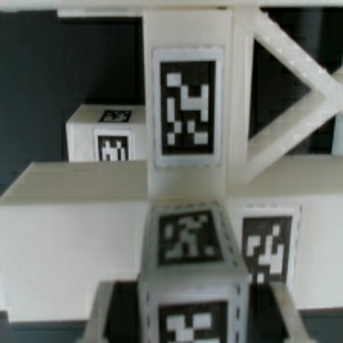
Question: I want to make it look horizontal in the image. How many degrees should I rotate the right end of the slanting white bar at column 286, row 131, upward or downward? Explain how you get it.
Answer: Ends: right column 338, row 92; left column 242, row 165
Result: Turn it 37 deg down.

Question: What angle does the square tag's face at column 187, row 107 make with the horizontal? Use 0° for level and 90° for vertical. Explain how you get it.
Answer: Normal (right, down, forward): x=0.01, y=0.34, z=-0.94
Up: x=-0.01, y=0.31, z=-0.95
Result: 2 deg.

